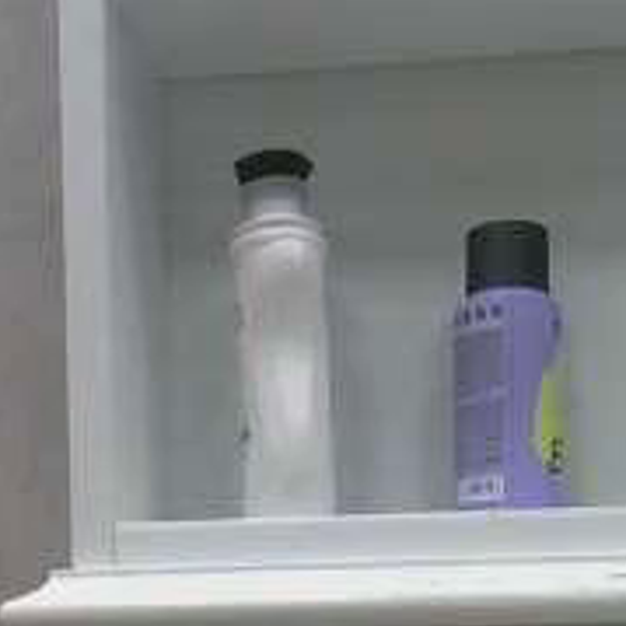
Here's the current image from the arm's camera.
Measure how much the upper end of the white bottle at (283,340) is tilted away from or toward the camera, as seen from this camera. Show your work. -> Ends: upper (273,151); lower (292,514)
Axis, lower to upper (right, down, forward): x=-0.05, y=-0.96, z=0.29
Result: Away by 16 deg.
